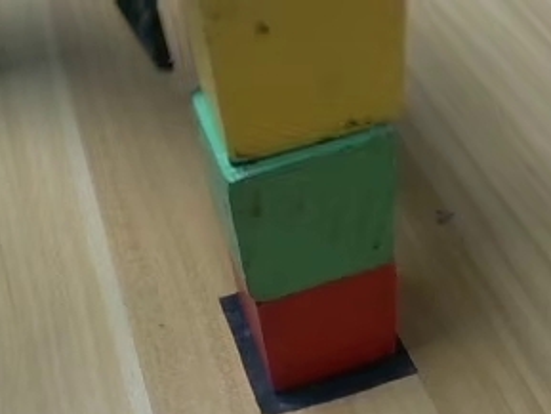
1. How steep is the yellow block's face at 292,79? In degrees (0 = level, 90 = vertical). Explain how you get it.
Normal (right, down, forward): x=0.25, y=0.56, z=-0.79
Up: x=-0.11, y=-0.78, z=-0.62
Result: 88 degrees
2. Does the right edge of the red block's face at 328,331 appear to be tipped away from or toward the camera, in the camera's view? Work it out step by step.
Normal (right, down, forward): x=0.29, y=0.52, z=-0.80
Result: Away from the camera
